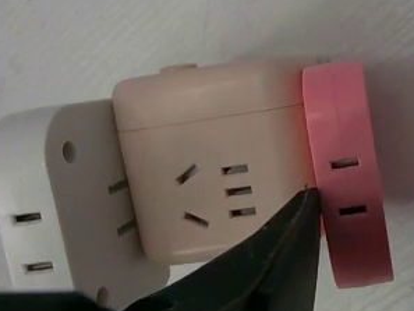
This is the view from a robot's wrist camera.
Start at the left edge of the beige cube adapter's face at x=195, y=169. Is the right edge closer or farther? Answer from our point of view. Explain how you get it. Normal (right, down, forward): (-0.41, 0.22, -0.89)
Result: closer
